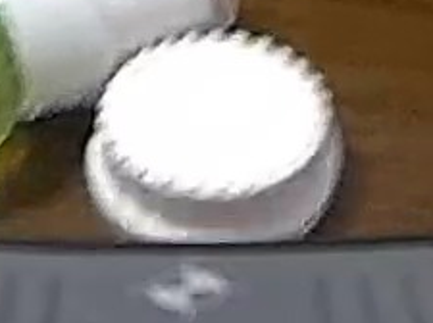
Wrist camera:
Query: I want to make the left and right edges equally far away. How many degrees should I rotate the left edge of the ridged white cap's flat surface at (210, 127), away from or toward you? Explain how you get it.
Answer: Normal (right, down, forward): [0.00, -0.64, -0.77]
Result: turn it toward me by 1 deg
